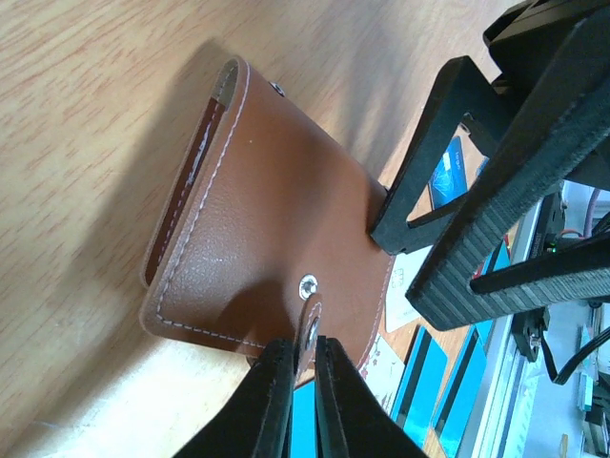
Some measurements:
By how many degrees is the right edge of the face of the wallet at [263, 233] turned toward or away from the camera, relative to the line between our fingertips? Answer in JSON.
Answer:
{"direction": "away", "degrees": 50}
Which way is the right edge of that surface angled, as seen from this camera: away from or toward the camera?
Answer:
away
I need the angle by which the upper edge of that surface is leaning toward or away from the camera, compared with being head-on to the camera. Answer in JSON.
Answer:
{"direction": "toward", "degrees": 7}
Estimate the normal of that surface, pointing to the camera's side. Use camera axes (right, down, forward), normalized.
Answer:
x=0.76, y=0.08, z=-0.64
